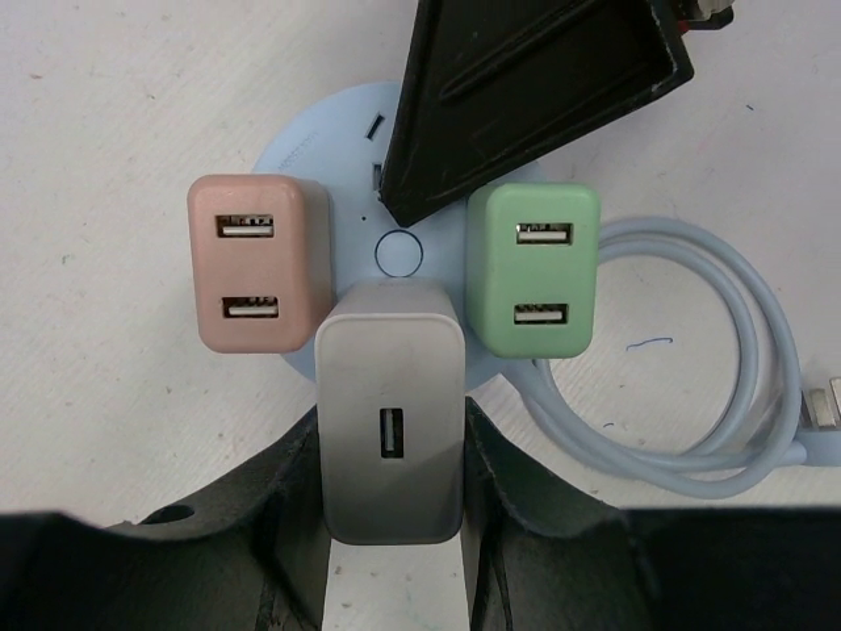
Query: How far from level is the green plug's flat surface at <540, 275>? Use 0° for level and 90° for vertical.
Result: 20 degrees
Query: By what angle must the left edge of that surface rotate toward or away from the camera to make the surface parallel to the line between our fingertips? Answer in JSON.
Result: {"turn": "away", "degrees": 1}
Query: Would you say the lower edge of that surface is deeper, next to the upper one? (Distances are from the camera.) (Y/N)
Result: Y
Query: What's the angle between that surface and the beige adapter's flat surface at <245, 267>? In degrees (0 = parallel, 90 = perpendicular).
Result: 5 degrees
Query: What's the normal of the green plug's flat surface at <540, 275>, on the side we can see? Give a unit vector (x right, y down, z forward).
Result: [0.02, 0.24, -0.97]
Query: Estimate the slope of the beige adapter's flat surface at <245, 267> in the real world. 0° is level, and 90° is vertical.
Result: 15 degrees
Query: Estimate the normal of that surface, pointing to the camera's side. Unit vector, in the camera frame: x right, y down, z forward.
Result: [0.06, 0.16, -0.99]
